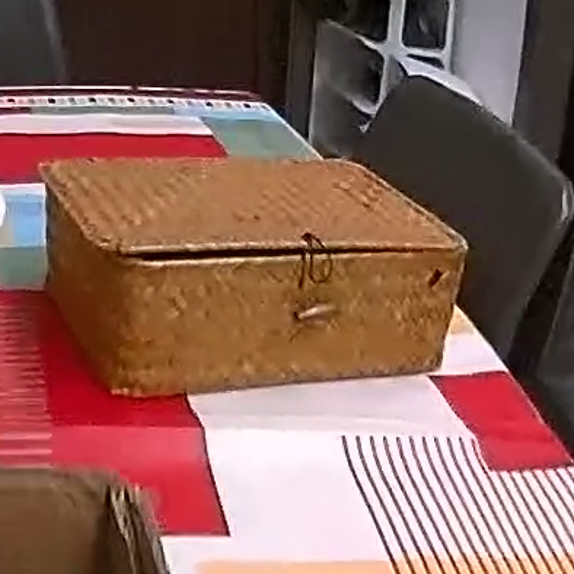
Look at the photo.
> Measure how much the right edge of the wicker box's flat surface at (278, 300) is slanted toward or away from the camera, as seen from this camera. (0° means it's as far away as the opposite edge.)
Away by 29 degrees
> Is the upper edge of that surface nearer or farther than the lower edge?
Nearer
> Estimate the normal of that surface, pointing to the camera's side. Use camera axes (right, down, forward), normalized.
[0.45, 0.41, -0.79]
